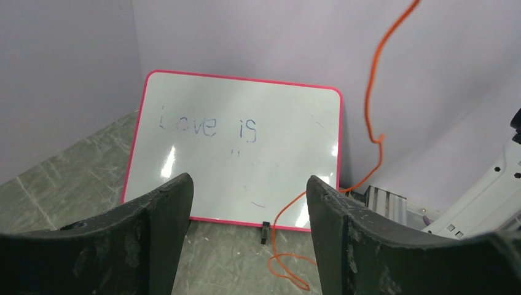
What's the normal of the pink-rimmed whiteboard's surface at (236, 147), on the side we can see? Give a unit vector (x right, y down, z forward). (0.01, -0.20, -0.98)
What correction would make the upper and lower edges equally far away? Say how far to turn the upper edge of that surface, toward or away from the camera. Turn it 11° toward the camera.
